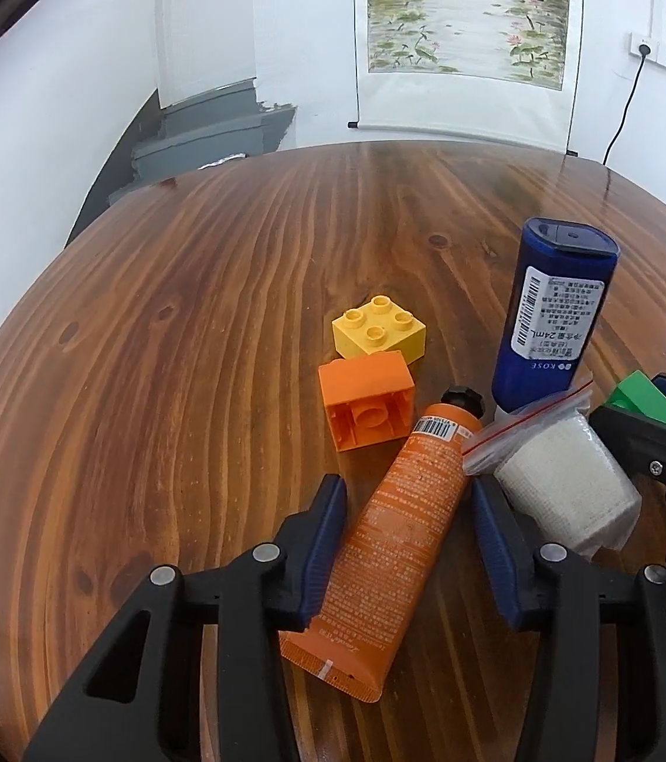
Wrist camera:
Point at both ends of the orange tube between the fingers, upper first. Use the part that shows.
(451, 402) and (330, 688)
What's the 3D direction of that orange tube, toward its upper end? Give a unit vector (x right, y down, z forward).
x=0.47, y=-0.70, z=0.54
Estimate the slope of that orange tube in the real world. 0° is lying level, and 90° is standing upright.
0°
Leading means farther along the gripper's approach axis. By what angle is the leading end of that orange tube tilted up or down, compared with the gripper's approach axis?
35° up
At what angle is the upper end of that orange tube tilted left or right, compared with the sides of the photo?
23° right
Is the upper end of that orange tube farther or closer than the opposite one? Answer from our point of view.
farther
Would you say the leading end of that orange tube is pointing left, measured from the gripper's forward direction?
nope
